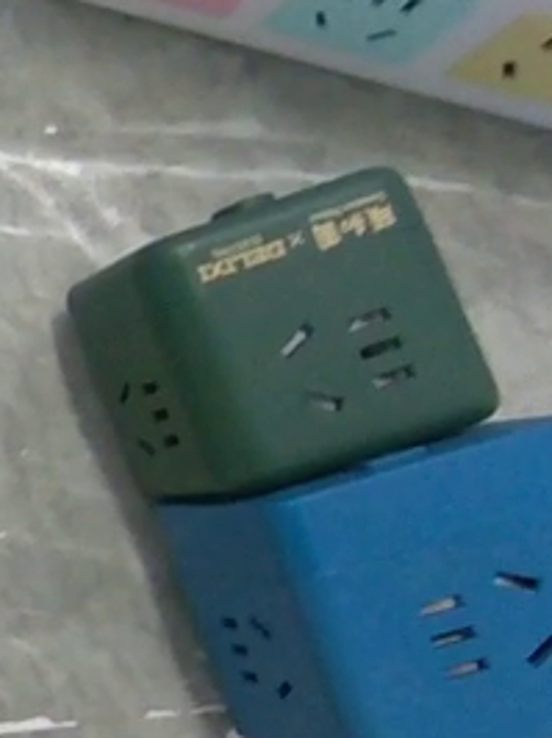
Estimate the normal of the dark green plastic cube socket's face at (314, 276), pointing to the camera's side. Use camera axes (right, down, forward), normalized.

[0.42, -0.11, -0.90]

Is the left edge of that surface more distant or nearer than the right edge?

Nearer.

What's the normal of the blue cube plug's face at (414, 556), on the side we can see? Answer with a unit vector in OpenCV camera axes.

[0.42, -0.13, -0.90]

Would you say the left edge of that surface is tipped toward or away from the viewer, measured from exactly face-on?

Toward.

